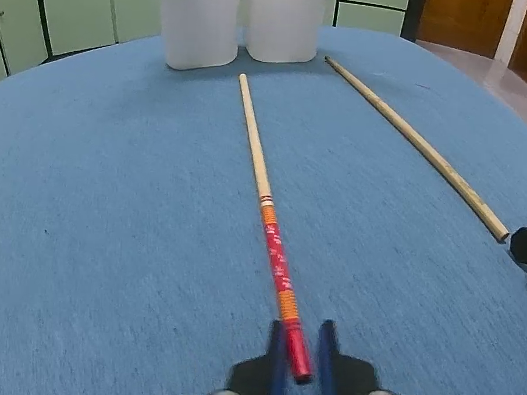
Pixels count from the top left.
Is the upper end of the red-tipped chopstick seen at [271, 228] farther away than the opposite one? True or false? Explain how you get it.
Ends: upper [241, 73]; lower [304, 382]
Axis, lower to upper (right, down, forward): [-0.13, -0.67, 0.73]
Result: True

